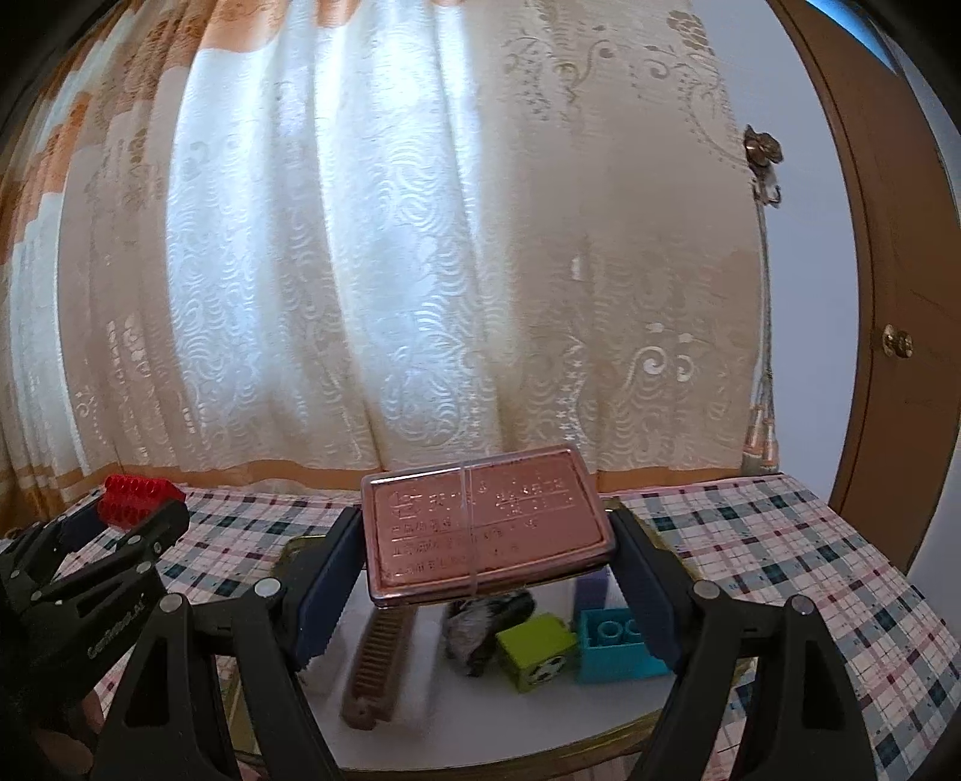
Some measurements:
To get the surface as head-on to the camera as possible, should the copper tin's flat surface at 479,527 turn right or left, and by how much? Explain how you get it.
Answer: Normal (right, down, forward): (-0.02, -0.70, -0.71)
Result: Turn it 1° right
